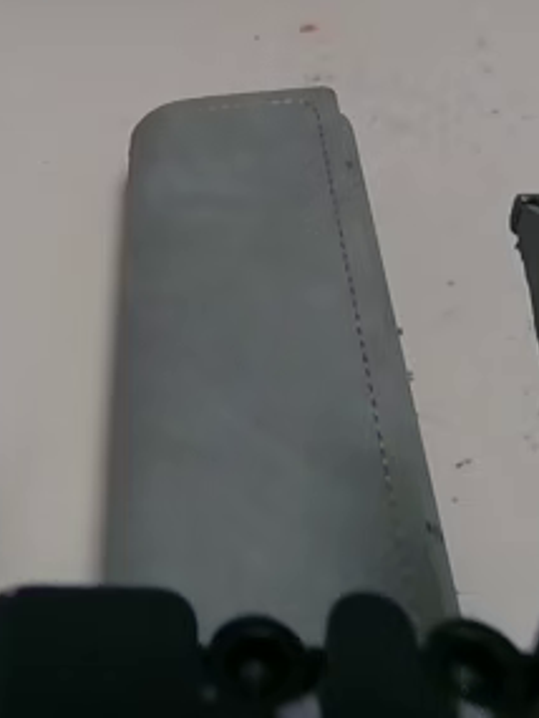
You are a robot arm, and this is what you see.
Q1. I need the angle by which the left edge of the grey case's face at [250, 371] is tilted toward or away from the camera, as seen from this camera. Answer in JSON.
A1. {"direction": "away", "degrees": 3}

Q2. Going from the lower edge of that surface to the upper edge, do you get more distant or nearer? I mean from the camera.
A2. more distant

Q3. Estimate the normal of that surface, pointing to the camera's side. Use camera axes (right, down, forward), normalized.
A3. (-0.03, -0.61, -0.79)

